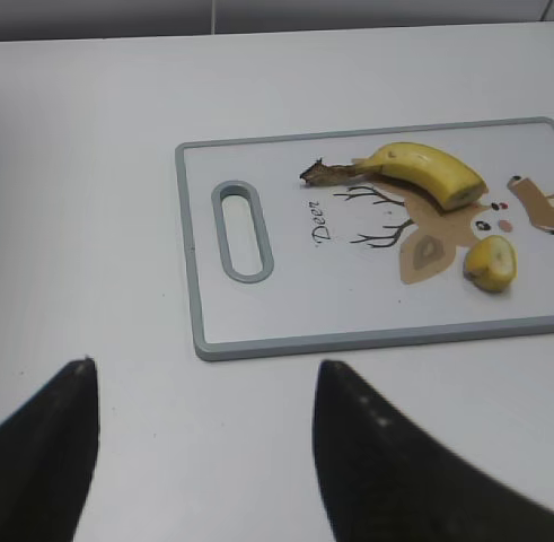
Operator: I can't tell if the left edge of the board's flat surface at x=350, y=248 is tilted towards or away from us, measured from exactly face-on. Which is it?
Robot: Towards us.
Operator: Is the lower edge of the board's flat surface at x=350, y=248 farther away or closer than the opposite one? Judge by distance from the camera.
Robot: Closer.
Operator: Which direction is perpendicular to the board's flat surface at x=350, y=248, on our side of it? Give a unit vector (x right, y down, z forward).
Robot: x=0.10, y=-0.62, z=-0.78
